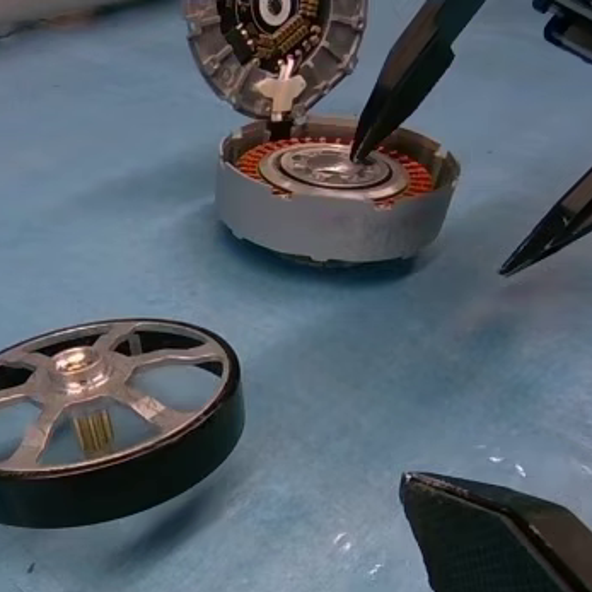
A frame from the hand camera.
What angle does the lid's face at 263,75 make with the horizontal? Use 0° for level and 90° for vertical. 61°
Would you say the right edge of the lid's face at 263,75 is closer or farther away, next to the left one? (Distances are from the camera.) Farther away
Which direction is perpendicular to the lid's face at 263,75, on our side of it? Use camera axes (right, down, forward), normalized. x=0.51, y=0.06, z=-0.86
